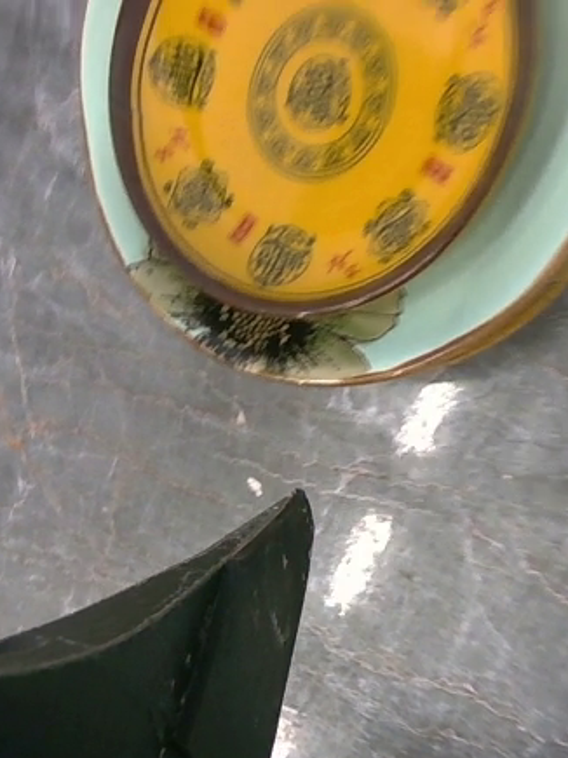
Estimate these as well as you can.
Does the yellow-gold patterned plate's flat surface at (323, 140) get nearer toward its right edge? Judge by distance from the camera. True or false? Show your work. Normal (right, down, forward): [-0.57, -0.01, -0.82]
Result: True
